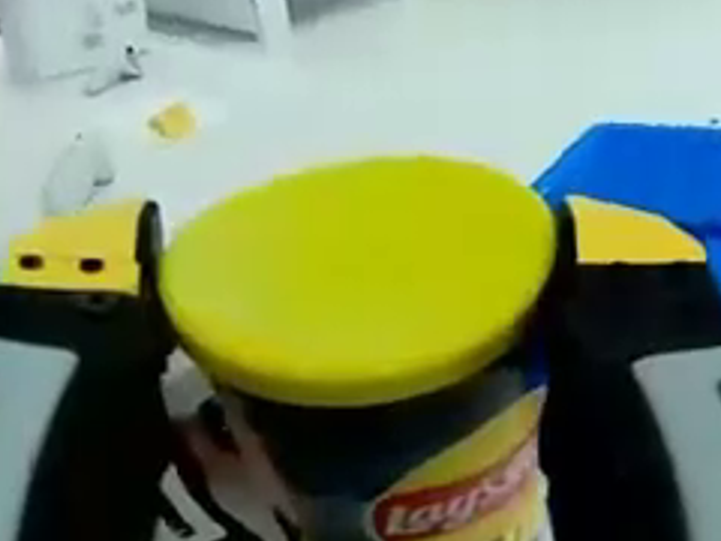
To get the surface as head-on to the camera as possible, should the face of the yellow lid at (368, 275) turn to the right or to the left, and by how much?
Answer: Turn it 5° right
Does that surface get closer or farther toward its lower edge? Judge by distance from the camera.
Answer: Closer
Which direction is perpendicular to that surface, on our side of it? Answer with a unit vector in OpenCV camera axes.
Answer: x=-0.07, y=-0.75, z=-0.66
